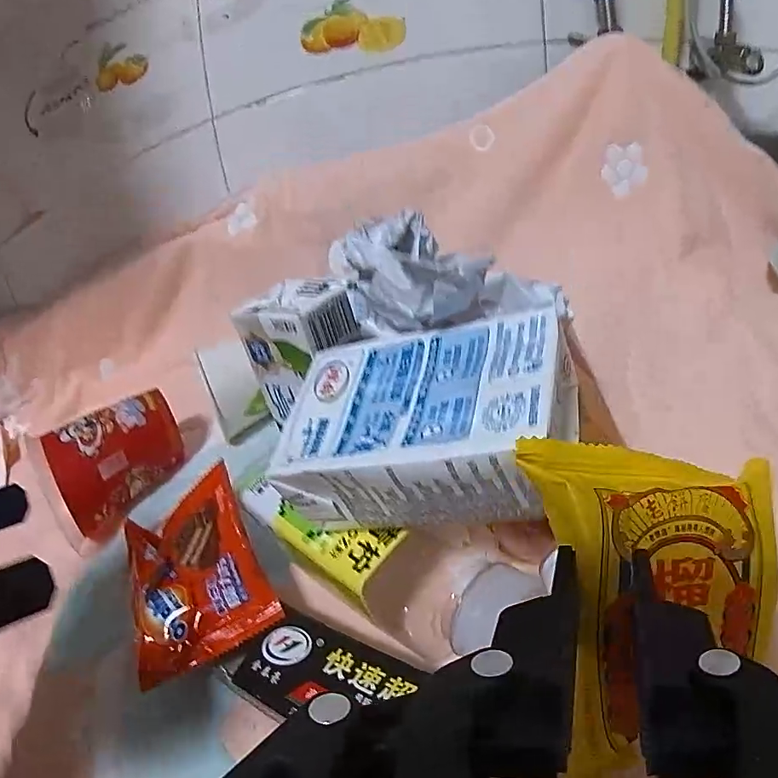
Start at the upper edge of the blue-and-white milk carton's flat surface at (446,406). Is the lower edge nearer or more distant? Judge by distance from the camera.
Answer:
nearer
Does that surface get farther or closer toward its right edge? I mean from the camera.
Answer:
closer
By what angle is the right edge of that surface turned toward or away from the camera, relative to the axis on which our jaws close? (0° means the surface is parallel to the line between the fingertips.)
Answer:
toward by 10 degrees
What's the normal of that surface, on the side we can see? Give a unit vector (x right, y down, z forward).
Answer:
[-0.44, -0.68, -0.58]
